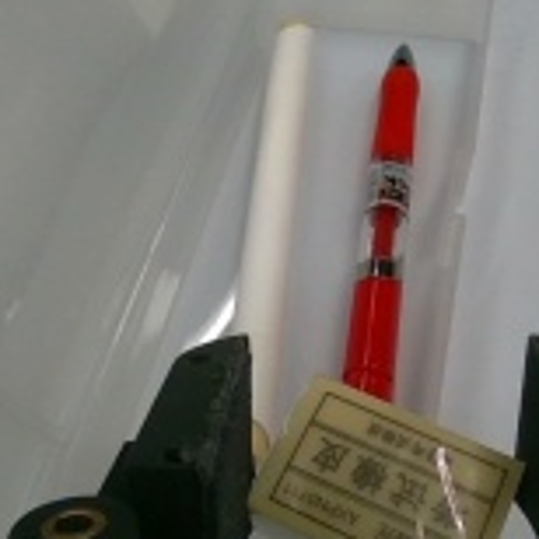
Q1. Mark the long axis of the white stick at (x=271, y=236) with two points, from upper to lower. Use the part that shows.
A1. (x=293, y=24) and (x=252, y=434)

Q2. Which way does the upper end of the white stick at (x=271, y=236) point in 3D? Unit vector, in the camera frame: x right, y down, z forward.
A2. x=0.08, y=-0.79, z=0.60

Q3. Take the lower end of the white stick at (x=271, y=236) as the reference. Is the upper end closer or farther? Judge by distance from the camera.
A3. Farther.

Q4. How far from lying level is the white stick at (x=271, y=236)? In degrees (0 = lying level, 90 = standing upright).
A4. 0 degrees.

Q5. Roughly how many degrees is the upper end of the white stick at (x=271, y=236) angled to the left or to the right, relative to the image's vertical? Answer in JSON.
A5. {"direction": "right", "degrees": 6}

